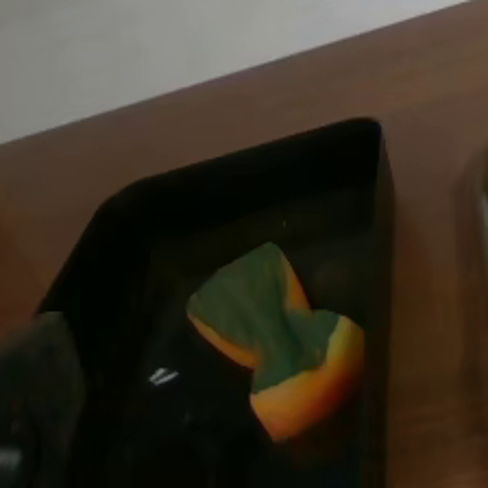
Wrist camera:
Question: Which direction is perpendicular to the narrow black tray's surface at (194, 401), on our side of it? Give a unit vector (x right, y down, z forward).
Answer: [-0.45, -0.71, -0.54]

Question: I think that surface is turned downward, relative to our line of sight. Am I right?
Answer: No.

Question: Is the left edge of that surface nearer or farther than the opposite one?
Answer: Farther.

